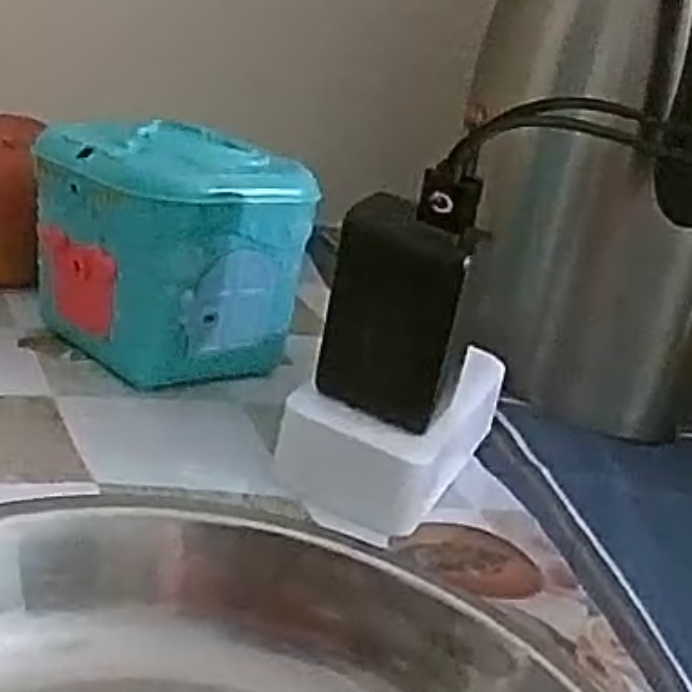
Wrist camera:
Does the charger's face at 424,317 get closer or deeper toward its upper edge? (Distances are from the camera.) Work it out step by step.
Normal (right, down, forward): [-0.31, 0.35, -0.89]
Result: closer
